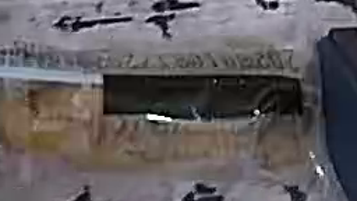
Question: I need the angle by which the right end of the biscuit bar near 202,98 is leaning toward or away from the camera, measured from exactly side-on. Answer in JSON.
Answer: {"direction": "away", "degrees": 8}

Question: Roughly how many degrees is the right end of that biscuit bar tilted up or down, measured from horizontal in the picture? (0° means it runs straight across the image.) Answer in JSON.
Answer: {"direction": "down", "degrees": 2}

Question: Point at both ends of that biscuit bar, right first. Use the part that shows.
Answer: 303,99 and 100,94

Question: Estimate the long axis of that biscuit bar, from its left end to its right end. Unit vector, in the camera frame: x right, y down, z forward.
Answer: [0.99, 0.03, 0.12]

